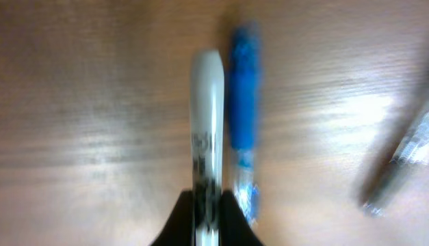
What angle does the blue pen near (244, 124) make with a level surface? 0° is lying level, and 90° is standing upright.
1 degree
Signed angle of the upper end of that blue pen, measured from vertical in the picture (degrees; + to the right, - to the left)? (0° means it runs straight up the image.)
1
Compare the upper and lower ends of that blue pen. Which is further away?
the lower end
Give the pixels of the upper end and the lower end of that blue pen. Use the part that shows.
(245, 25) and (242, 223)
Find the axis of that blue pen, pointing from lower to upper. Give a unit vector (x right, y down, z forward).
x=-0.06, y=-0.84, z=-0.54
